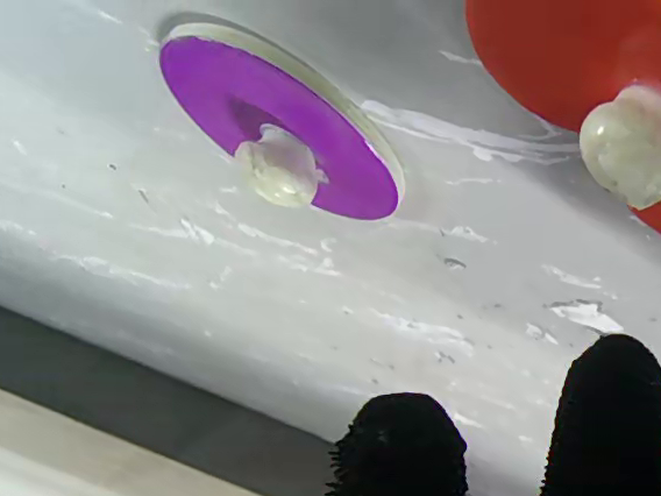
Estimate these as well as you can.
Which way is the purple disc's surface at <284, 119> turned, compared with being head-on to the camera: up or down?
down

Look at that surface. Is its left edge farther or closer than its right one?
farther

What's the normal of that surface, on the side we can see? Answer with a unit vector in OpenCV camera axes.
(-0.49, 0.78, -0.38)

